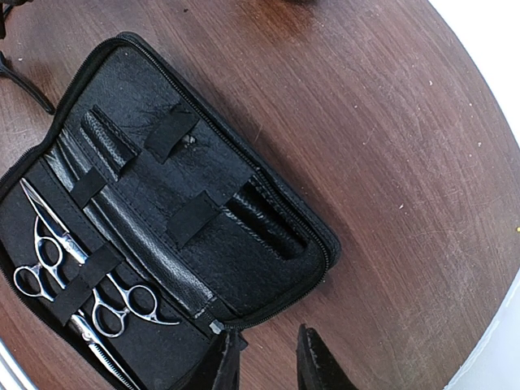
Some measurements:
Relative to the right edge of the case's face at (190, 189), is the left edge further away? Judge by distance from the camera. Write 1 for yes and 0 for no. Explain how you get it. Normal (right, down, forward): x=-0.16, y=0.22, z=-0.96
Result: 1
